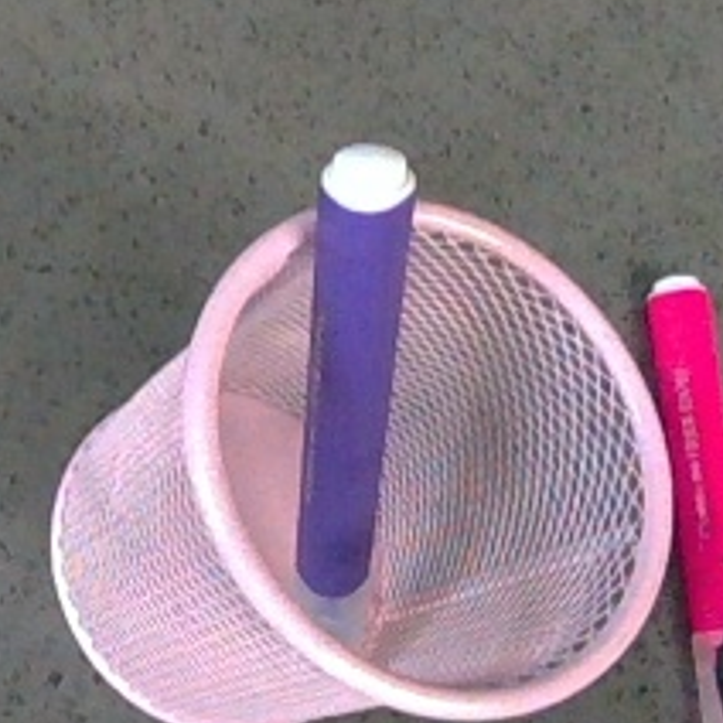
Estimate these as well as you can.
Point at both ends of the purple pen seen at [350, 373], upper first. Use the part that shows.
[377, 145] and [321, 601]

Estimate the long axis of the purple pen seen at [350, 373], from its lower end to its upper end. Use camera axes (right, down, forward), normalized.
(0.10, -0.81, -0.58)

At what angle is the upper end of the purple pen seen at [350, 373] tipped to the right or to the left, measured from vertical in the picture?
Right by 7°.

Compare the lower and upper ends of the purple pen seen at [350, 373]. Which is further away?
Lower.

